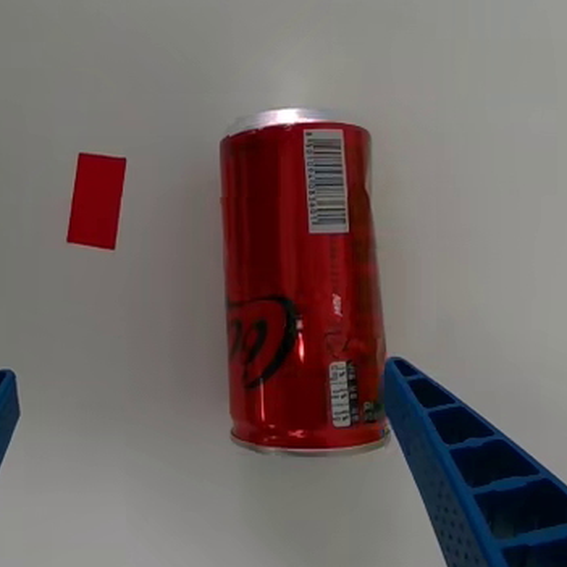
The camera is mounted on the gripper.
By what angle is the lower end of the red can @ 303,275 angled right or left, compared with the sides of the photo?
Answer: 1 degree right.
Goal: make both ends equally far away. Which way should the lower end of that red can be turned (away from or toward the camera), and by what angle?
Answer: 0 degrees.
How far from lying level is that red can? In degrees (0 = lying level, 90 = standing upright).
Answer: 0 degrees.
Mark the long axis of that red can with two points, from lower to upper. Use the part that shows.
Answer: 306,453 and 299,108
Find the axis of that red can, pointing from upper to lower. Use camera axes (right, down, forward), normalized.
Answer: (0.01, 1.00, 0.01)
